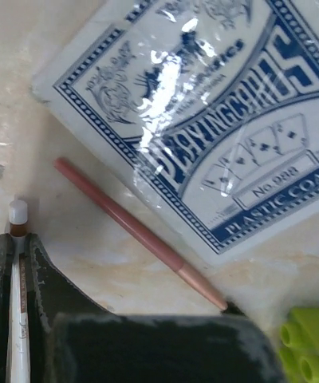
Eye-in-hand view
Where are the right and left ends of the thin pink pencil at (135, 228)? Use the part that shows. (228, 307) and (55, 160)
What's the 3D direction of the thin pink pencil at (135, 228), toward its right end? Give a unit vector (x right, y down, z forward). [0.66, 0.63, 0.42]
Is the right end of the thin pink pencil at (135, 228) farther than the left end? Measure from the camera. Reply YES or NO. YES
